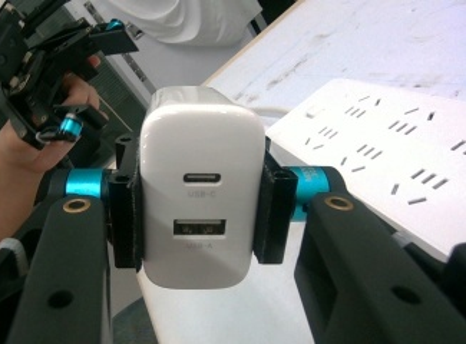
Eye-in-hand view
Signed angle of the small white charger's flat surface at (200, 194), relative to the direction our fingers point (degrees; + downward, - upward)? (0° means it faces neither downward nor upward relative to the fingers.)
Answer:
1
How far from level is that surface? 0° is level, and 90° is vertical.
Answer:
80°
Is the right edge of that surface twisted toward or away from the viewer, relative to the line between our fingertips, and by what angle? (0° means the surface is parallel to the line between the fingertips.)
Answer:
0°
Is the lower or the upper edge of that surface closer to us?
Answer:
upper
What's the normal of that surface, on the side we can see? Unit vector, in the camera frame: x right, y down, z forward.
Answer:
[0.21, 0.33, -0.92]
